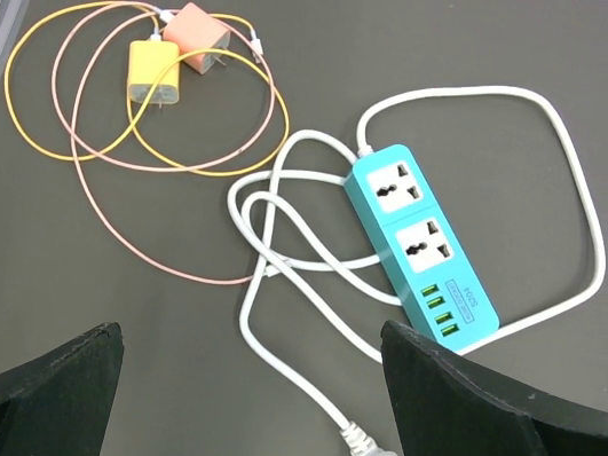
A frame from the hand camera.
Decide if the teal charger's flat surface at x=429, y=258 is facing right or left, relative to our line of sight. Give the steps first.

Normal (right, down, forward): (0.08, -0.29, -0.95)
Result: Right

